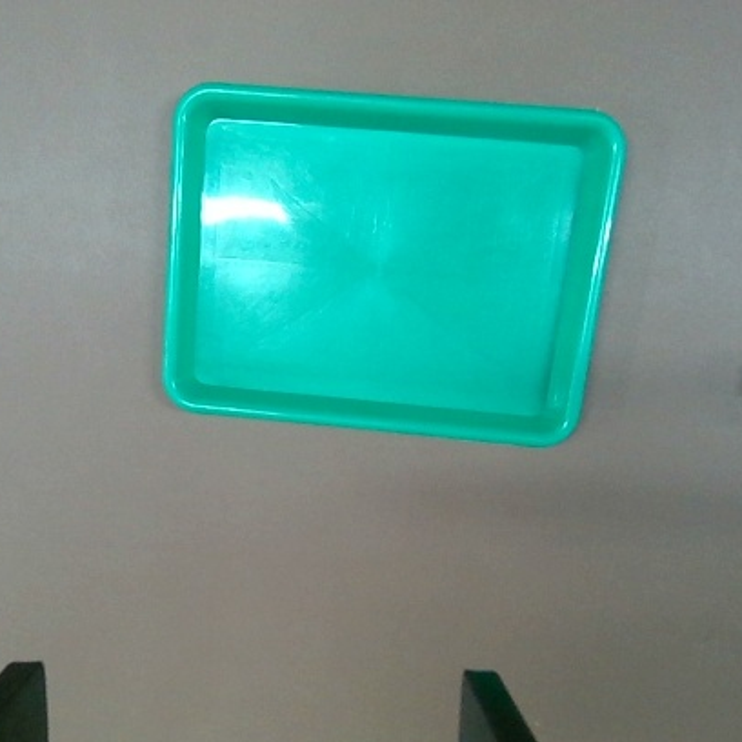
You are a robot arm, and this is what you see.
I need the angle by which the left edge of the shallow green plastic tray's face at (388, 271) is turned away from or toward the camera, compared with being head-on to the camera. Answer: 2° toward the camera
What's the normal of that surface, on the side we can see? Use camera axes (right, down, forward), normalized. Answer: [0.02, 0.13, -0.99]
